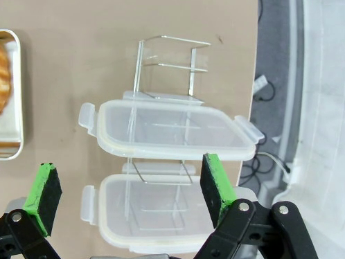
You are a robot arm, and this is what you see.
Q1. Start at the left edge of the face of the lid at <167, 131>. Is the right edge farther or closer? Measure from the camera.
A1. Farther.

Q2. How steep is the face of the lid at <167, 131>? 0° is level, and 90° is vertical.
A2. 77°.

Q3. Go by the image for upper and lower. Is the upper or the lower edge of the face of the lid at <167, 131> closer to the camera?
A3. Lower.

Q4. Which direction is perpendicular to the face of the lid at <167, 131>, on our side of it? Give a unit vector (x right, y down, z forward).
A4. x=0.18, y=-0.89, z=-0.41

